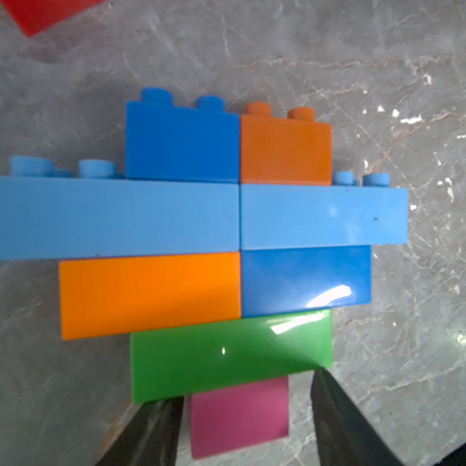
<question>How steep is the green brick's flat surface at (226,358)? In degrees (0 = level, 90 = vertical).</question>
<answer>1 deg</answer>
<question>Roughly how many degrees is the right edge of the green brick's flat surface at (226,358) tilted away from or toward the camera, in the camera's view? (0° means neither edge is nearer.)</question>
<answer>13 deg away</answer>
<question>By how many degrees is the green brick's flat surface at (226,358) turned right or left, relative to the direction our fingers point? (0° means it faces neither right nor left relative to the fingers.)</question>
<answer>16 deg right</answer>
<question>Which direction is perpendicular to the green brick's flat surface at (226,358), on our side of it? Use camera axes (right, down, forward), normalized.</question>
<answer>x=0.21, y=0.05, z=-0.98</answer>
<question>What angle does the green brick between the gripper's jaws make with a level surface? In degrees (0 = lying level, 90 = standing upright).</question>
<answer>1 deg</answer>
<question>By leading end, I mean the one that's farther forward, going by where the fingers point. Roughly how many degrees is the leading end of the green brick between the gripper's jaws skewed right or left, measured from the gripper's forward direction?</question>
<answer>75 deg right</answer>
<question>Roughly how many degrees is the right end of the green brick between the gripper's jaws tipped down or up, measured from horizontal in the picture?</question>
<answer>11 deg up</answer>
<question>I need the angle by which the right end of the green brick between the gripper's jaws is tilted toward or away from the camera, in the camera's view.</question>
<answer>12 deg away</answer>
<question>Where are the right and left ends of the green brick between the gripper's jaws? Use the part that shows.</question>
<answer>(336,334) and (130,374)</answer>
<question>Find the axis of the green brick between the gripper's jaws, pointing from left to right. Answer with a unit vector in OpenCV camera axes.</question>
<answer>x=0.97, y=-0.07, z=0.21</answer>
